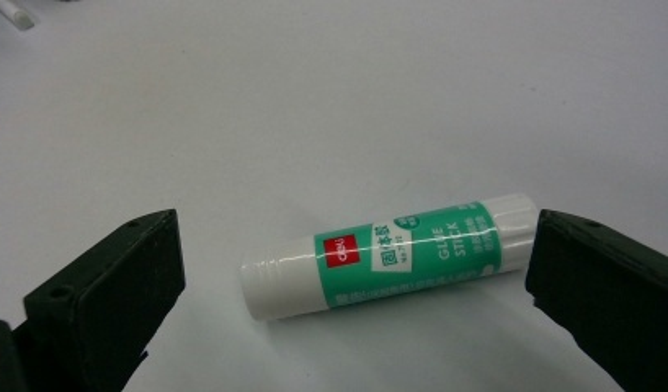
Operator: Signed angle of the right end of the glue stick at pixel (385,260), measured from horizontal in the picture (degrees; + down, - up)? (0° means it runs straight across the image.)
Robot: -13
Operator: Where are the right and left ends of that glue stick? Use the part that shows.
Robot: (541,224) and (243,292)
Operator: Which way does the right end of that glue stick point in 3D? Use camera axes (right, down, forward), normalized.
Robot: x=0.97, y=-0.22, z=0.02
